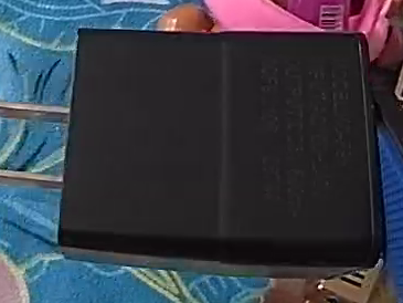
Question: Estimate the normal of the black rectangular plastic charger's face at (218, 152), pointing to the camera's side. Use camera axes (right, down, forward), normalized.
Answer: x=0.05, y=-0.23, z=-0.97

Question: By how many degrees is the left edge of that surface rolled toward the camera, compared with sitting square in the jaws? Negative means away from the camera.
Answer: -1

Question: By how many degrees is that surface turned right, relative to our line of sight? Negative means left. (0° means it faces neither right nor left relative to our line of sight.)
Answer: 4

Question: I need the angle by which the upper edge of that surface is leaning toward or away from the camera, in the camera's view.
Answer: Away by 13 degrees

